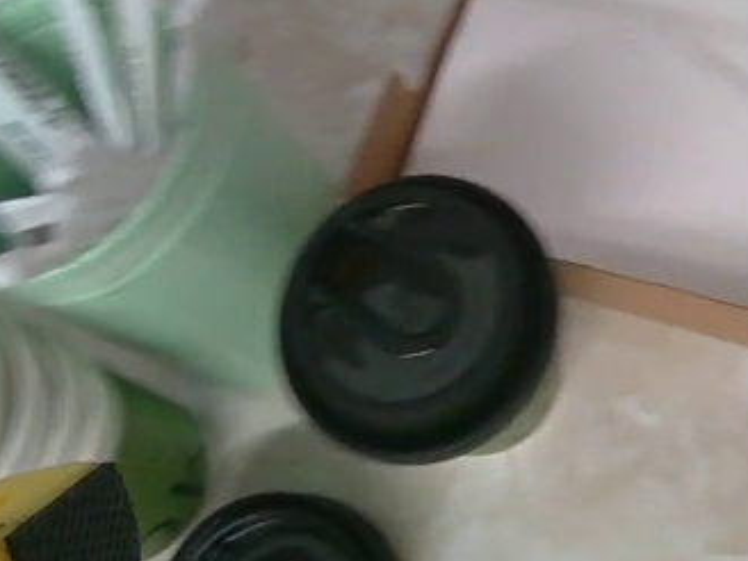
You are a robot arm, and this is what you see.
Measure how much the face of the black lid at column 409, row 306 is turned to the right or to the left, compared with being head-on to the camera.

15° to the left.

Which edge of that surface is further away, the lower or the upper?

The upper edge.

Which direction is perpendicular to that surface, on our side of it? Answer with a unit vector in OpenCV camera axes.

[-0.29, -0.28, -0.92]

